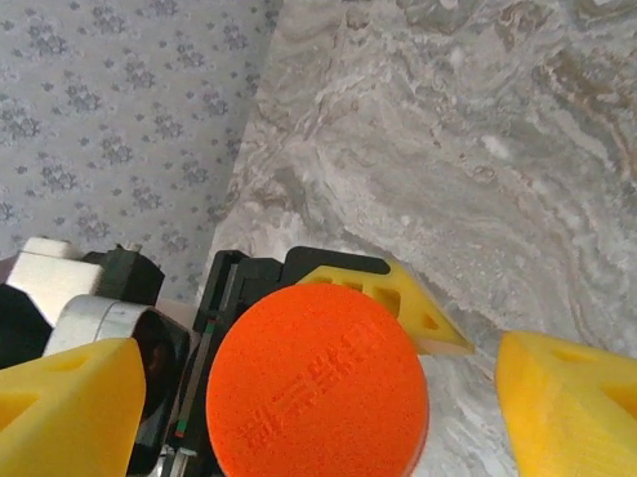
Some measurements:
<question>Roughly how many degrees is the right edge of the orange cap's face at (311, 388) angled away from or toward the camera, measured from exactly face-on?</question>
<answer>10 deg toward</answer>
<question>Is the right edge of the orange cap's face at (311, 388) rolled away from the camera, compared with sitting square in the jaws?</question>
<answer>No</answer>
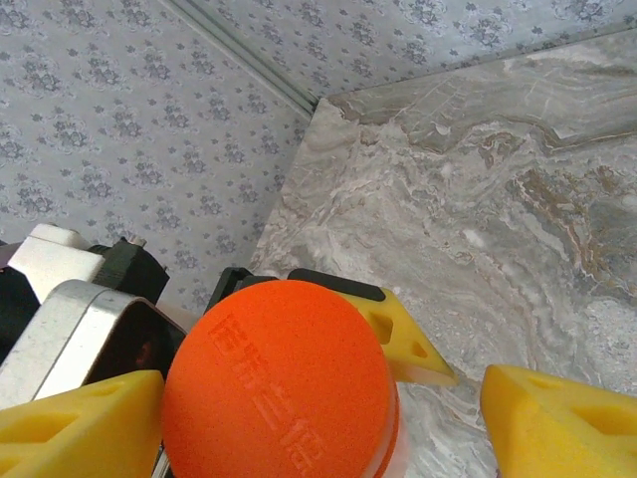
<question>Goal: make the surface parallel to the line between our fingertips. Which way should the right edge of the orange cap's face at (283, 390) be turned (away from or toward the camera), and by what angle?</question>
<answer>Turn it 5 deg away from the camera</answer>
